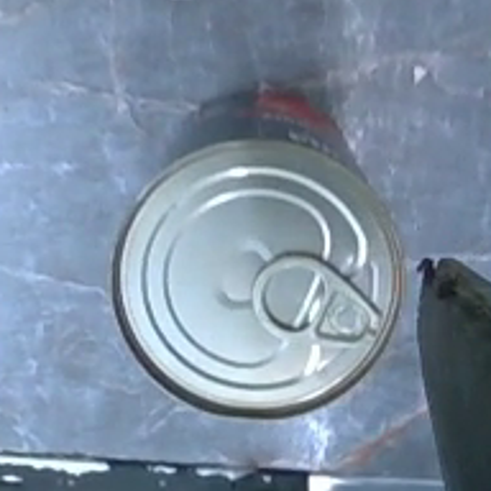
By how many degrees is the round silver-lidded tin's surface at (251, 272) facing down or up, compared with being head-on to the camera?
17° down
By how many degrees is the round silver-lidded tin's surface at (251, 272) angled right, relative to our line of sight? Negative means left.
0
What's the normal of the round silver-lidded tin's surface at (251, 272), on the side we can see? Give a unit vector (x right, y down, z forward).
(0.00, 0.26, -0.96)
